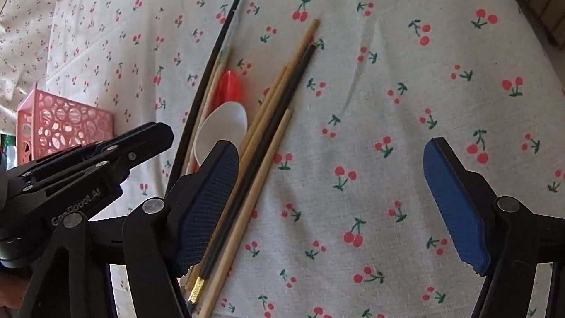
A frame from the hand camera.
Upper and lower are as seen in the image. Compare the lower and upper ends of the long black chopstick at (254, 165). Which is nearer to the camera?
the upper end
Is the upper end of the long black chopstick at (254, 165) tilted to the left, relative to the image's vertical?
no
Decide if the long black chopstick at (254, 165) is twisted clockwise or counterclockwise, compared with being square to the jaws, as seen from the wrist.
clockwise
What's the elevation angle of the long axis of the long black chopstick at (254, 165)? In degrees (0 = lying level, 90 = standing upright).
0°
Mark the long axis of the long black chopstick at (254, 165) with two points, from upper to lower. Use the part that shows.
(312, 44) and (200, 285)
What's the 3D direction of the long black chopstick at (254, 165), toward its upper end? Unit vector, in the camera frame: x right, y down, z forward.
[0.42, -0.88, -0.22]
